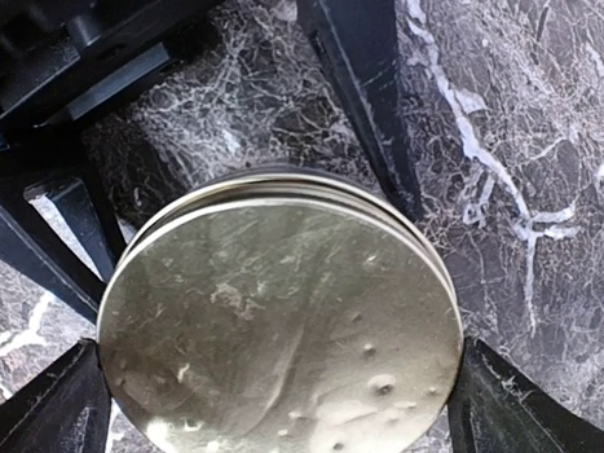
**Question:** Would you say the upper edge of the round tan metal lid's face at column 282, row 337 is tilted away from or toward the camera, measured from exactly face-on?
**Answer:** Toward.

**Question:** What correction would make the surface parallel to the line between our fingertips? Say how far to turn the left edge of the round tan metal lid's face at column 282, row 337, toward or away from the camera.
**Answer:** Turn it toward the camera by 2 degrees.

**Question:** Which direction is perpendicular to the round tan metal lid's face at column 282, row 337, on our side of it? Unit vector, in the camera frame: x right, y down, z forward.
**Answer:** [0.02, 0.24, -0.97]

